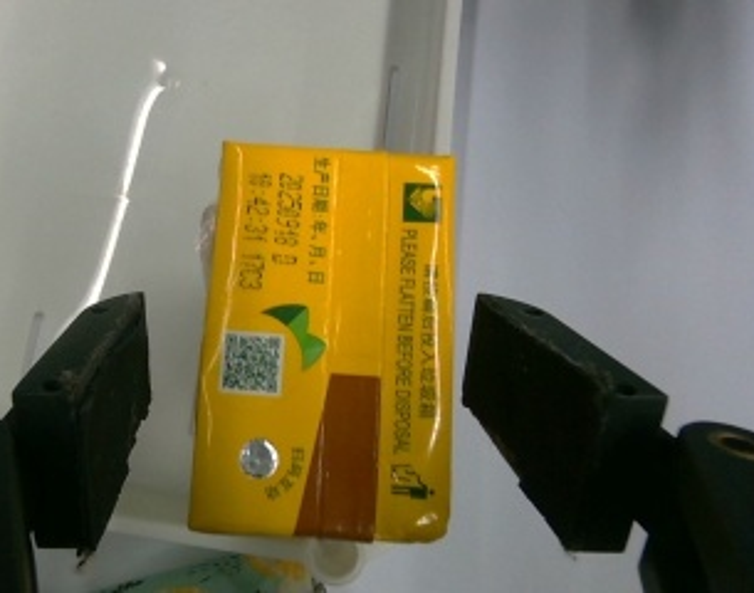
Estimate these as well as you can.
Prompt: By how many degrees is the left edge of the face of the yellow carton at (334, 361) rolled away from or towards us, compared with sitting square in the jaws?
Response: 2 deg away

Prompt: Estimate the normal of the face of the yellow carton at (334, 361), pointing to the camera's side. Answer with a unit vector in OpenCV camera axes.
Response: x=0.17, y=-0.21, z=-0.96

